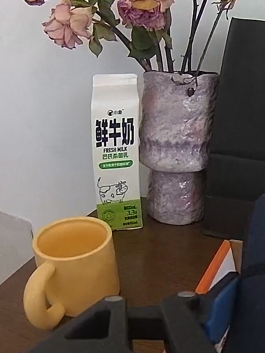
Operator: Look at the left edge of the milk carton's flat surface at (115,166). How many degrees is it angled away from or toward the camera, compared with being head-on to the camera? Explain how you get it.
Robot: Normal (right, down, forward): x=0.11, y=0.30, z=-0.95
Result: toward by 3 degrees
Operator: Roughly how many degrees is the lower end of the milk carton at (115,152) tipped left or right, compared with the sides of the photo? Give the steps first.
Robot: Ends: lower (119,230); upper (119,73)
Result: 0 degrees
